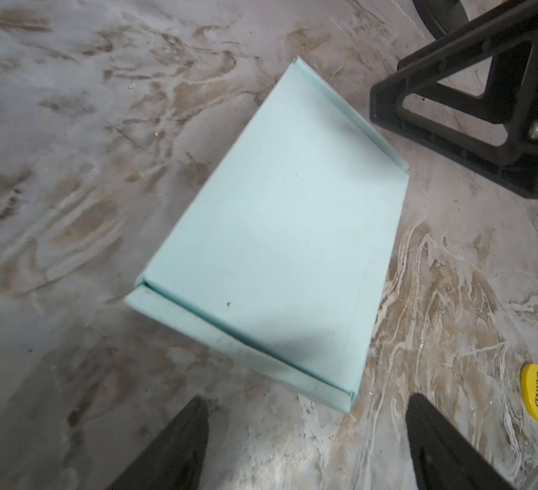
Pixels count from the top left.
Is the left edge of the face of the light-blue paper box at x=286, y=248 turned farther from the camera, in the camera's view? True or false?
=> false
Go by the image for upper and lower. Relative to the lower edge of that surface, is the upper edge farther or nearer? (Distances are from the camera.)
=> farther
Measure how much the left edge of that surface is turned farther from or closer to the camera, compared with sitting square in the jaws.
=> closer to the camera by 29 deg
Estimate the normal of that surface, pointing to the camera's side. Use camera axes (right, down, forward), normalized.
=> (0.38, -0.32, -0.87)
